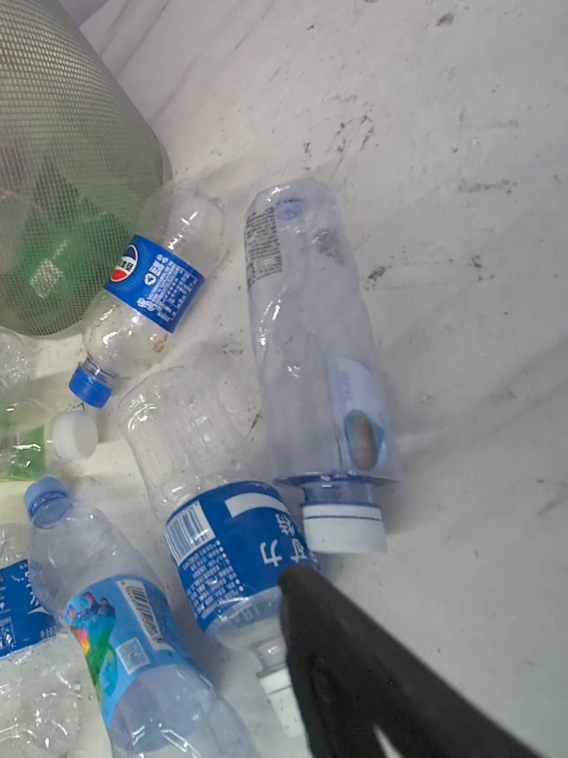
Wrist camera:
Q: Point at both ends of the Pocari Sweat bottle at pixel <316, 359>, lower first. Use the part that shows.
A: <351, 553> and <284, 184>
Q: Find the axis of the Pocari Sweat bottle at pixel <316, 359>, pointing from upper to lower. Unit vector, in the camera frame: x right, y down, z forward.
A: [0.12, 0.96, -0.26]
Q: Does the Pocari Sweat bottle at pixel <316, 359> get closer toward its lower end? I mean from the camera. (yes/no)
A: yes
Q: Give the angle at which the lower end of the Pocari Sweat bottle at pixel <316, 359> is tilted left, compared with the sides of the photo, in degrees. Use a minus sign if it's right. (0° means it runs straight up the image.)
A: -10
